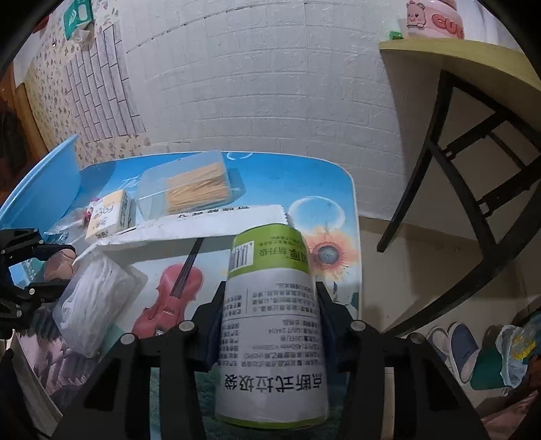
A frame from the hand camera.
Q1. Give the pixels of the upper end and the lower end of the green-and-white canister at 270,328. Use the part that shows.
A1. 263,224 and 279,429

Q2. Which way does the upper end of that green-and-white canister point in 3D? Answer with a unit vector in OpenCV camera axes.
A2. (-0.07, -0.71, 0.70)

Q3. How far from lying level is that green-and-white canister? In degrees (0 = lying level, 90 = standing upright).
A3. 1 deg

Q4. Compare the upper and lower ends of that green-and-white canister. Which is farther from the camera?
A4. the upper end

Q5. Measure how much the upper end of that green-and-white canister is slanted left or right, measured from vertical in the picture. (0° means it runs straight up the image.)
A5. left by 4 deg

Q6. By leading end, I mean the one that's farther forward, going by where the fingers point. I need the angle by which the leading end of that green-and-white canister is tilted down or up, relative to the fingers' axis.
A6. up by 34 deg

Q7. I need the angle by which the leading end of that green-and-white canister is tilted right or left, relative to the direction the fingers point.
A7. left by 5 deg

